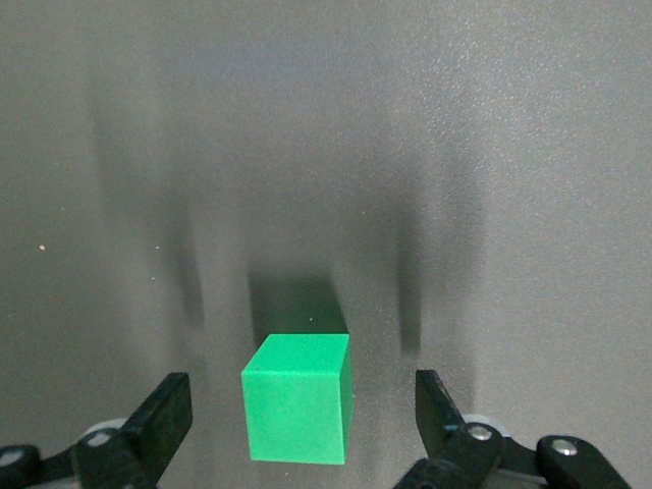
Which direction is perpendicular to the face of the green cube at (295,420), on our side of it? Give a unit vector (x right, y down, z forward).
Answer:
[-0.14, 0.13, -0.98]
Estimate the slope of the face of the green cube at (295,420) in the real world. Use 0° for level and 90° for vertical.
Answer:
3°.
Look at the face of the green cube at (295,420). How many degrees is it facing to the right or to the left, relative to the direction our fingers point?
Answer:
8° to the left.
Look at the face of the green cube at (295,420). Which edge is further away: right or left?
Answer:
The left edge.
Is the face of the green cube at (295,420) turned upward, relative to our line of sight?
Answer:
No.
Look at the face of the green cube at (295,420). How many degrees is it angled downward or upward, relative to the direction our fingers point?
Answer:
3° downward.
